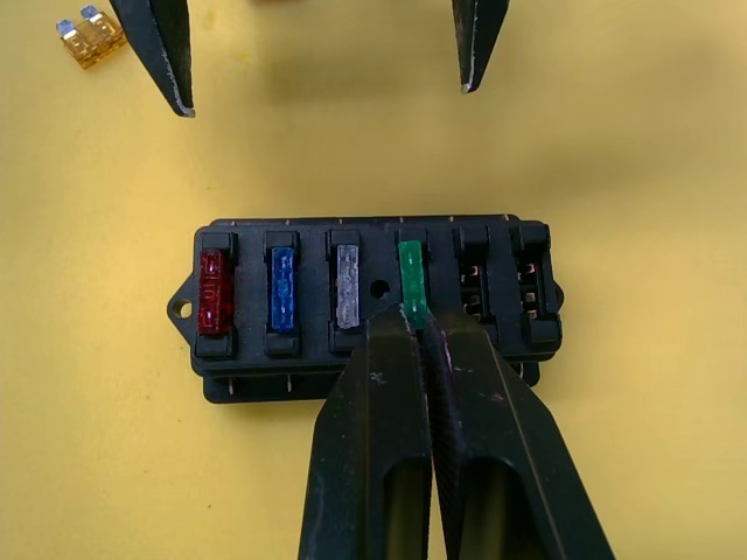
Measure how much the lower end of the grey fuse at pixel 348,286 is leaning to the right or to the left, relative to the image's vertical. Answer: 0 degrees
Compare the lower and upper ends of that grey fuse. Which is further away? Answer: the upper end
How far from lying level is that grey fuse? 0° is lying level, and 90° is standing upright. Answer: 0 degrees
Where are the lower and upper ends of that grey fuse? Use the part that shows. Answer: 347,329 and 348,244
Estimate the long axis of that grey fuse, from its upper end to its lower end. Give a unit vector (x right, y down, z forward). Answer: [0.01, 0.98, -0.21]
